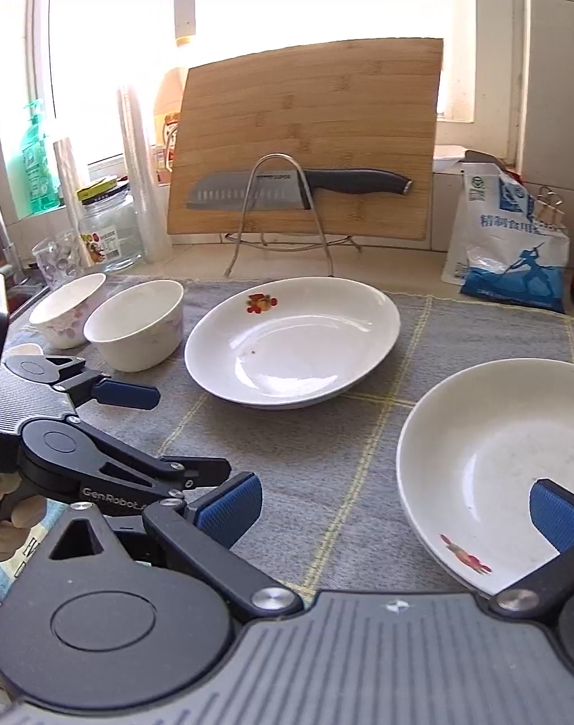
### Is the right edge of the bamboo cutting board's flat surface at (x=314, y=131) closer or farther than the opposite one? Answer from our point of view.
closer

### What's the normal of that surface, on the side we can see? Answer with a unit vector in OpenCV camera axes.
[-0.43, 0.23, -0.87]

